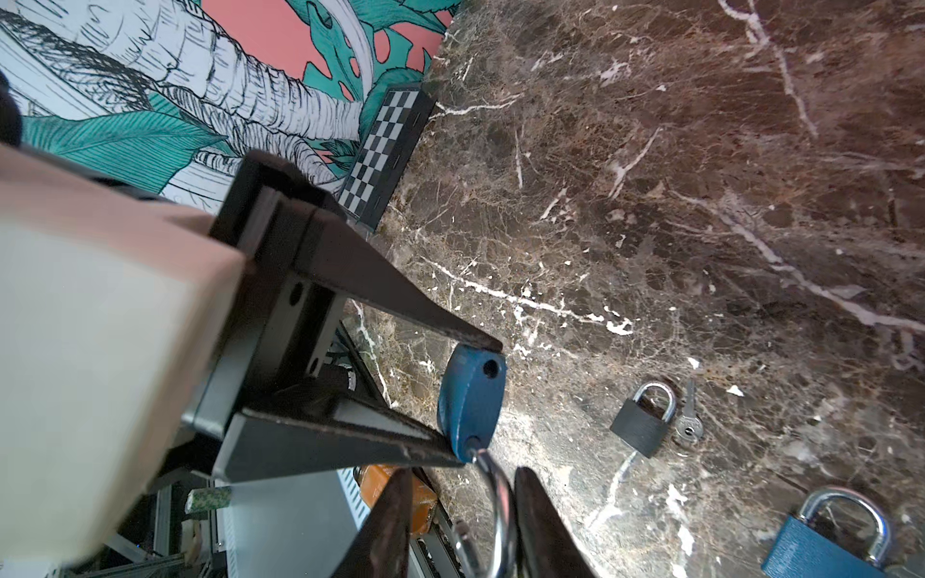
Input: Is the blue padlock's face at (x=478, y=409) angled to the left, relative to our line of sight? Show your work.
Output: Normal (right, down, forward): (0.33, -0.07, -0.94)
Result: nope
